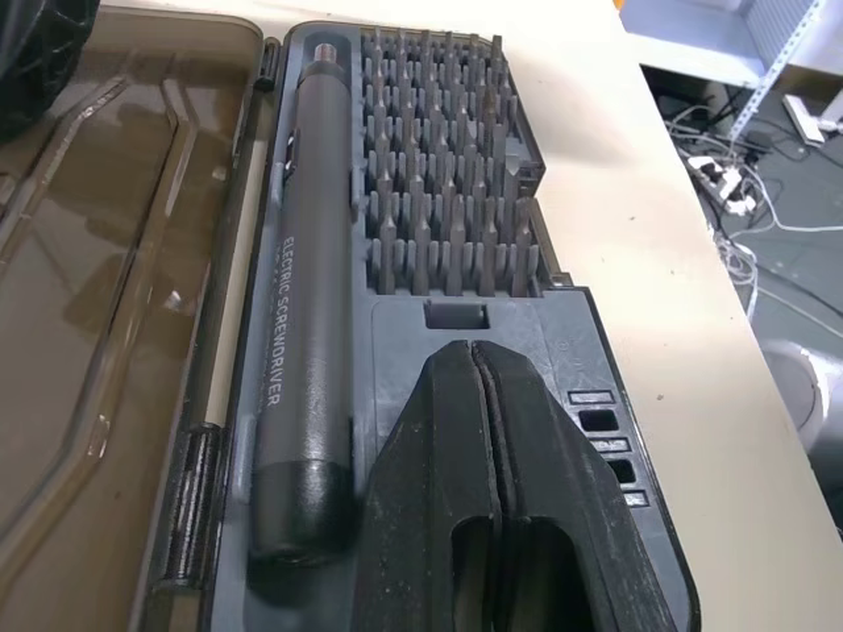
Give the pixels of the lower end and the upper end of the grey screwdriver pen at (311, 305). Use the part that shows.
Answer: (295, 563) and (328, 44)
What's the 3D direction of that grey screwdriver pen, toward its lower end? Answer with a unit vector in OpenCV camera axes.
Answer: [0.07, 0.81, -0.58]
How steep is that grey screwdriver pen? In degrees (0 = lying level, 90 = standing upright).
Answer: 1 degree.
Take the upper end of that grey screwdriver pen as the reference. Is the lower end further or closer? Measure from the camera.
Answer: Closer.
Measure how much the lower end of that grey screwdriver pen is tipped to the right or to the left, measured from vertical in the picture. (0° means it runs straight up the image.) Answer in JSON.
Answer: {"direction": "left", "degrees": 4}
